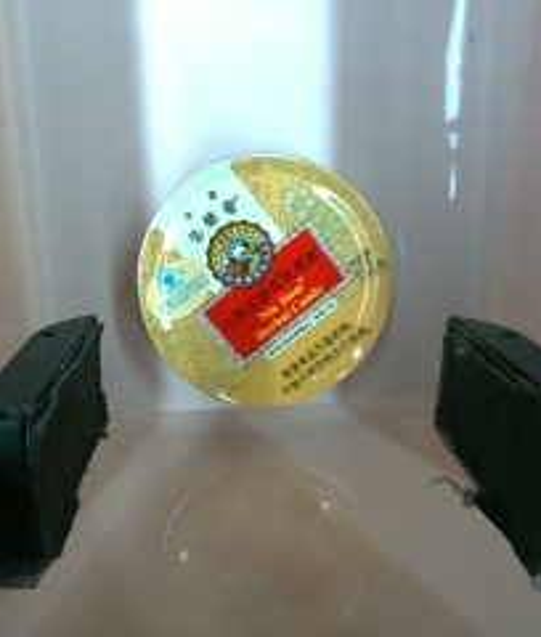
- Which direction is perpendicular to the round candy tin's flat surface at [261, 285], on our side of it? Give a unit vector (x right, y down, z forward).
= (0.14, 0.21, -0.97)
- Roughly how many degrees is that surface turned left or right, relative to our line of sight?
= 7 deg right
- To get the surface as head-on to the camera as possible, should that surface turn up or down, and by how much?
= turn it 9 deg up
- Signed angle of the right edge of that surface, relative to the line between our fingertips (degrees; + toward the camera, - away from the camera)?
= -3
